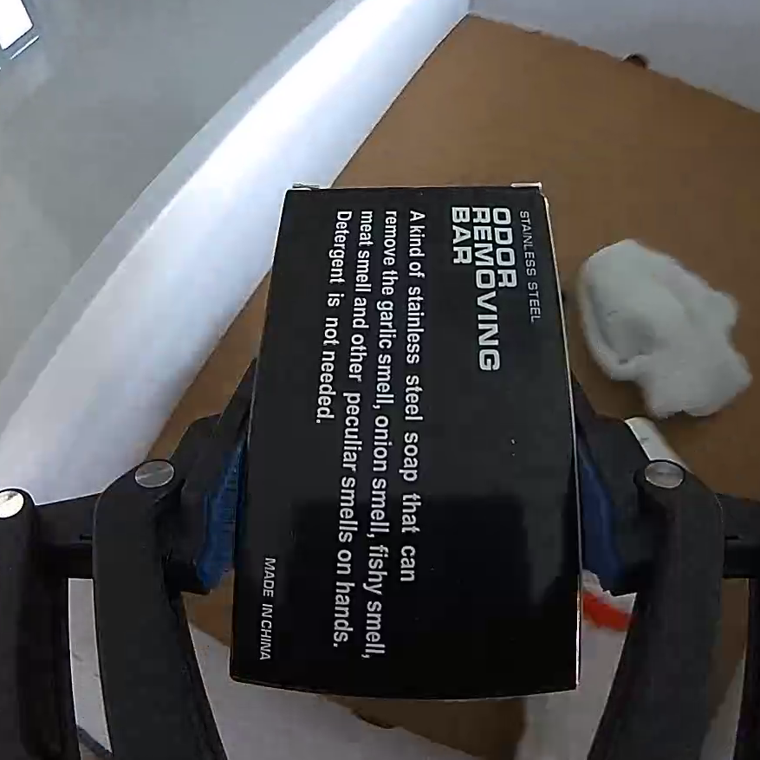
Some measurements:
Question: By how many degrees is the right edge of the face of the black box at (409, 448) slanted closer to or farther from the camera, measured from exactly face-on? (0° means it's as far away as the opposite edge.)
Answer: 3 degrees closer

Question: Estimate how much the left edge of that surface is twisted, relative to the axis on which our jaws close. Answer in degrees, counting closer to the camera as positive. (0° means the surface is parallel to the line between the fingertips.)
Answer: -4

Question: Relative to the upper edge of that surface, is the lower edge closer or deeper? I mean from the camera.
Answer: Closer

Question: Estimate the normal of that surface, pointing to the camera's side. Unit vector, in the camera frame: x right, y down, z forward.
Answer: (-0.09, -0.36, -0.93)

